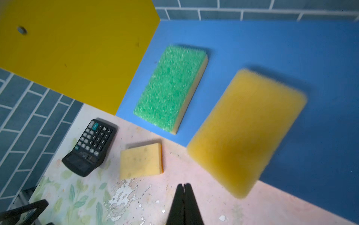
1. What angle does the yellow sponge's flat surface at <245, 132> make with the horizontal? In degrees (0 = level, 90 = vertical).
2°
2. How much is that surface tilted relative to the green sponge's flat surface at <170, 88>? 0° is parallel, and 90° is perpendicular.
2°
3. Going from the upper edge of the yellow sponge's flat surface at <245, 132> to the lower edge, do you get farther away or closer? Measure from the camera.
Closer
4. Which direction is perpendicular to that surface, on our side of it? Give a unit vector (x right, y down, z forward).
(-0.36, -0.32, -0.88)
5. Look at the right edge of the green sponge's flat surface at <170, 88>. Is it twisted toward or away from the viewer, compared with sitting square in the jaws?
Toward
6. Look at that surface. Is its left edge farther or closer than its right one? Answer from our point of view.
Farther
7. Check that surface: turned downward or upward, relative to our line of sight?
Up
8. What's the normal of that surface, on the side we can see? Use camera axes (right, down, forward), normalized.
(-0.34, -0.32, -0.88)
